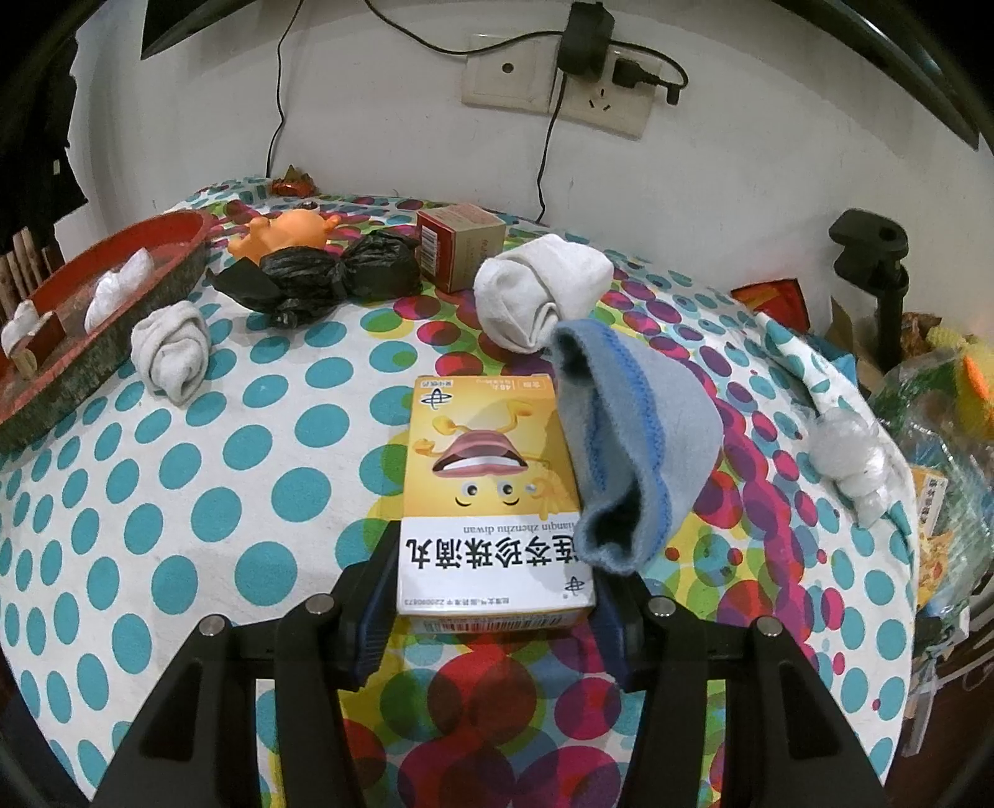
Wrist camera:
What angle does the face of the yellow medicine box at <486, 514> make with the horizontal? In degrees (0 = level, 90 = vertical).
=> 6 degrees
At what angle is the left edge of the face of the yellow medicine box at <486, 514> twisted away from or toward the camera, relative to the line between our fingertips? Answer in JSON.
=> {"direction": "toward", "degrees": 1}
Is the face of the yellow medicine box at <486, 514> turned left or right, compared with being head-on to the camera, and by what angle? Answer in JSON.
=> {"direction": "none", "degrees": 0}
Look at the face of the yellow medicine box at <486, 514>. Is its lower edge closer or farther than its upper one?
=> closer
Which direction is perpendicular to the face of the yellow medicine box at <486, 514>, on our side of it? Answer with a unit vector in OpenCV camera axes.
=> x=0.03, y=-0.69, z=-0.73
